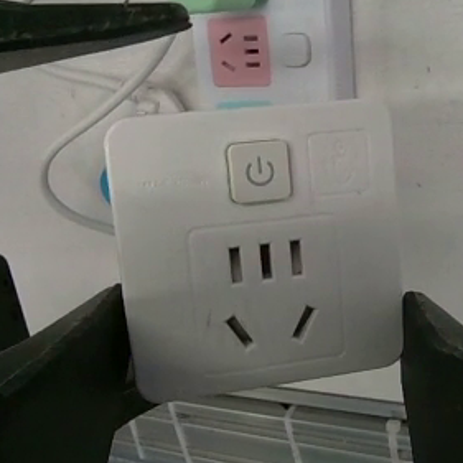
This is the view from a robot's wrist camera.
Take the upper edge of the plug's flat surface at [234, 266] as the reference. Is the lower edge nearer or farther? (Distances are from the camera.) farther
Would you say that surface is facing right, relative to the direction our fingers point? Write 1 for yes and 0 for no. 1
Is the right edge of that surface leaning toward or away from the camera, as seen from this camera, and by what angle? away by 6°
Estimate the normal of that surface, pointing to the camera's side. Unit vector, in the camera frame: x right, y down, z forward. [0.10, 0.14, -0.99]
